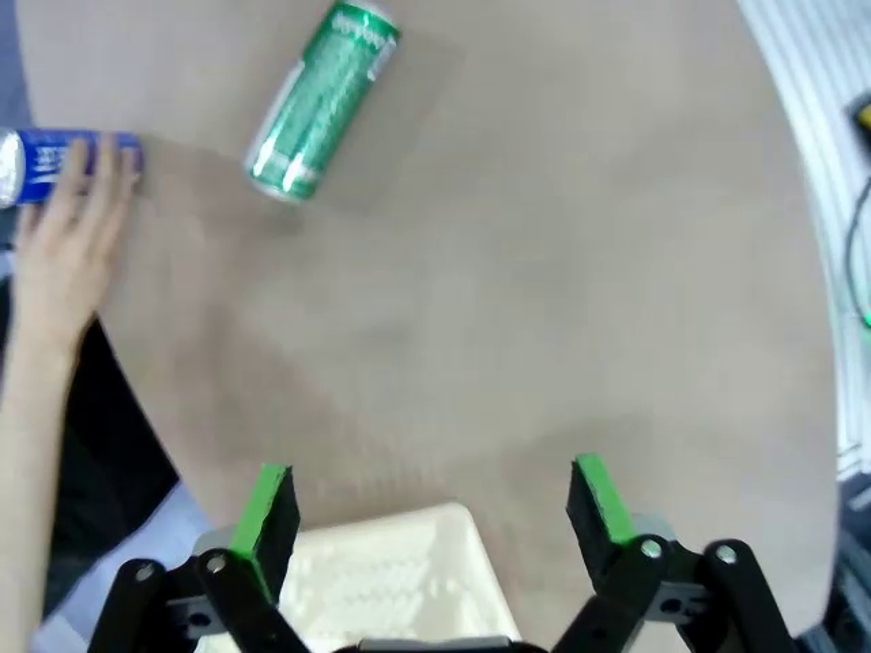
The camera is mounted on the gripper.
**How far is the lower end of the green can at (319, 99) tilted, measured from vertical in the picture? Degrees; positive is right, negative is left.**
-30

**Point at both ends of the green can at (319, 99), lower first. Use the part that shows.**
(269, 194) and (375, 7)

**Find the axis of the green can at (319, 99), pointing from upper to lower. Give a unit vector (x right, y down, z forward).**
(-0.50, 0.82, 0.27)

